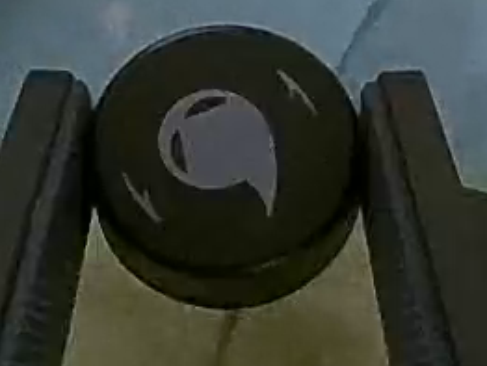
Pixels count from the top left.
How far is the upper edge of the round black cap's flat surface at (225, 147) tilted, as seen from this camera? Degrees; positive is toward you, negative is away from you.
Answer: -19
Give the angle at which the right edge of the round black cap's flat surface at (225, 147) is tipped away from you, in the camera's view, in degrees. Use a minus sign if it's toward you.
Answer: -4
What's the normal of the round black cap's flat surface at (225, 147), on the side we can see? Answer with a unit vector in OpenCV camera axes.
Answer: (-0.05, -0.30, -0.95)
